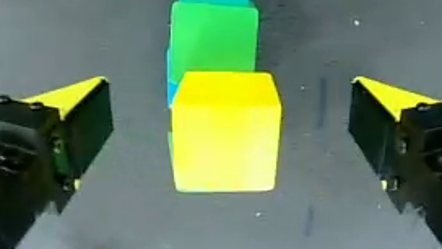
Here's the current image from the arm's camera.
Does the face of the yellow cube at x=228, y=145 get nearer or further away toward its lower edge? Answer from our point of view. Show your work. Normal (right, down, forward): (-0.05, 0.44, -0.90)
Result: Further away.
